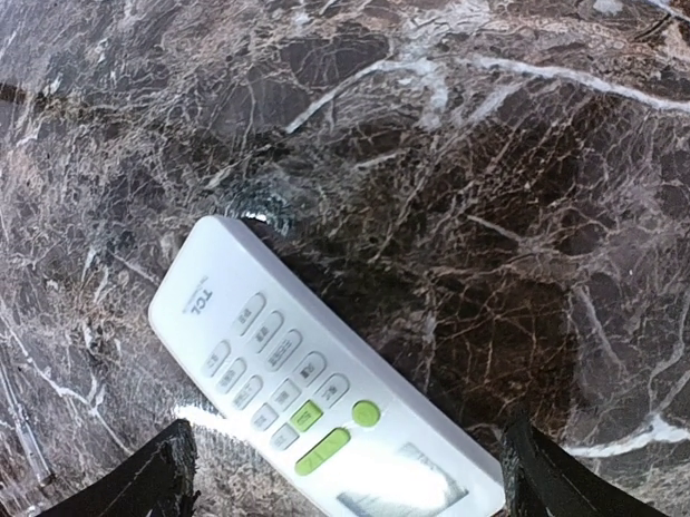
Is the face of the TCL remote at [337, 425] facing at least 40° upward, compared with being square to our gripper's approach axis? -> No.
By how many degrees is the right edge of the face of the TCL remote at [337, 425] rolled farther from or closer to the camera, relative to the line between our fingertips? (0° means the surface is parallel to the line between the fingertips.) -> Closer by 19°.
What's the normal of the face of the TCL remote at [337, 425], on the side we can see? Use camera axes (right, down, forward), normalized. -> x=-0.33, y=0.05, z=-0.94
